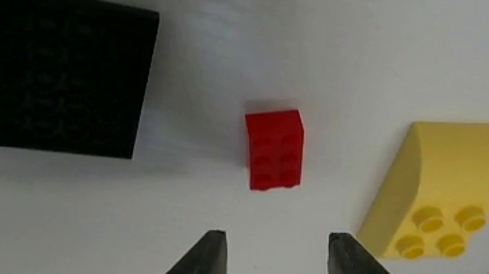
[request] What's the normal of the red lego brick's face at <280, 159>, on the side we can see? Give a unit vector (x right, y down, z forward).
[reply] x=0.16, y=0.64, z=-0.76
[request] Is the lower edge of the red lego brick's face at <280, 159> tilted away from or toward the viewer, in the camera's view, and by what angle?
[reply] 43 degrees away.
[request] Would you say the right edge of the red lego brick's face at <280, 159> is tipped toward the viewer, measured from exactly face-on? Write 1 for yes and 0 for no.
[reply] 0
